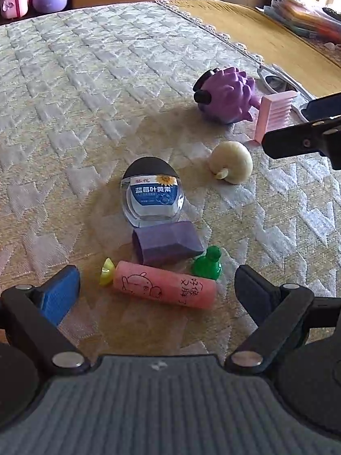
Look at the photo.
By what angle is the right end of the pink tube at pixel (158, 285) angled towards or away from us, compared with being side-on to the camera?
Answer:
away by 1°
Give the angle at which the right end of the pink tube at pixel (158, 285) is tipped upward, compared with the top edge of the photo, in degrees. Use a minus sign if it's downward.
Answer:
-13
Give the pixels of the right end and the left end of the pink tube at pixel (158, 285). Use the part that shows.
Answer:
(216, 297) and (101, 270)
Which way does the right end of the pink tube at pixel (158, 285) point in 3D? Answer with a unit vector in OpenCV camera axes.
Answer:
x=0.97, y=0.23, z=0.01
